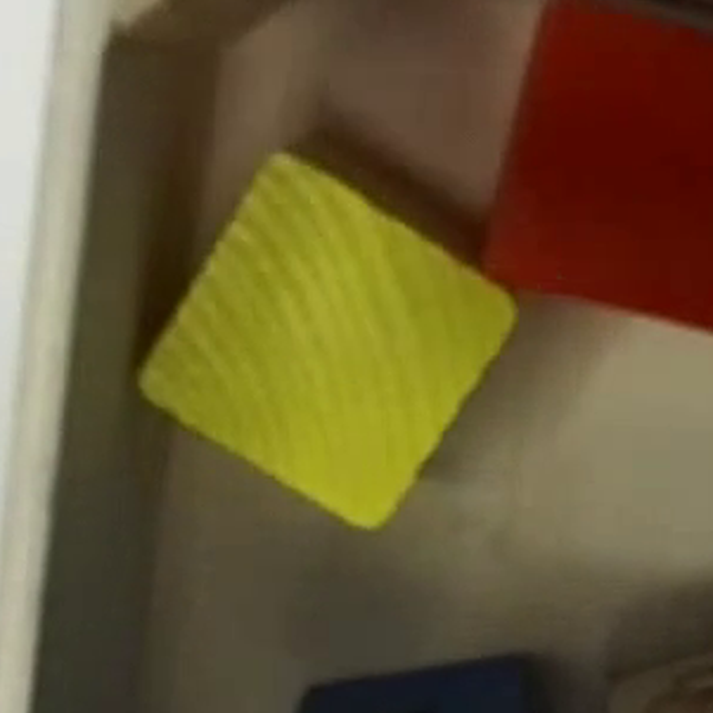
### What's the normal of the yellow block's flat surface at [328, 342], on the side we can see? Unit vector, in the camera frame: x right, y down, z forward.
[-0.03, 0.24, -0.97]

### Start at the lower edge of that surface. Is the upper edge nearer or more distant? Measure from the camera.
nearer

